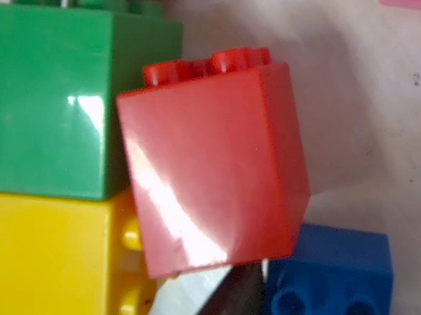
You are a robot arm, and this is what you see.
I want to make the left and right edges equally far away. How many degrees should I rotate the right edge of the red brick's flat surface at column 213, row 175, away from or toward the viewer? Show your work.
Normal (right, down, forward): [-0.36, 0.23, -0.91]
Result: turn it 21° away from the viewer
